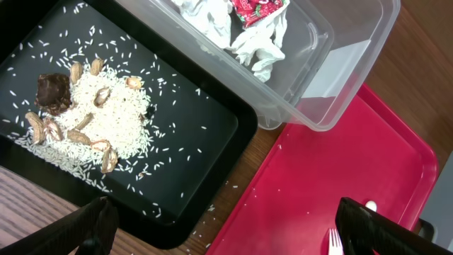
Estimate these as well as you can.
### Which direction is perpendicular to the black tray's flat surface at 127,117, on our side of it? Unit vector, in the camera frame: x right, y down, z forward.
x=0.28, y=0.00, z=-0.96

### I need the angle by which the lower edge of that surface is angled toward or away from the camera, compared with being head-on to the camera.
Toward by 2°

